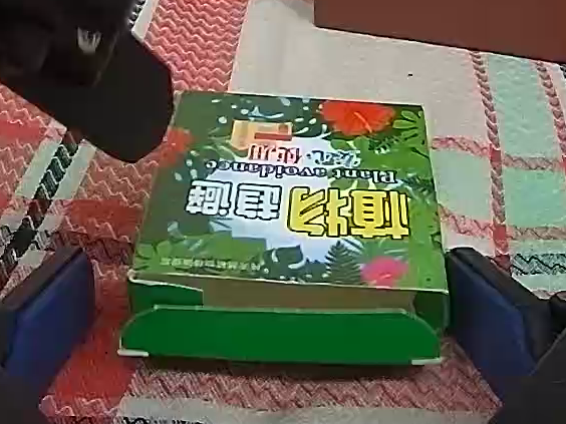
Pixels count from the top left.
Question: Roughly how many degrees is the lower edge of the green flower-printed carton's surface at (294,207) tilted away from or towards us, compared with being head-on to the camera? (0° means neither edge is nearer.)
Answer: towards by 46 deg

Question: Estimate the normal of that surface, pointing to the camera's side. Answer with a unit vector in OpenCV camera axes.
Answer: x=0.00, y=-0.71, z=-0.70

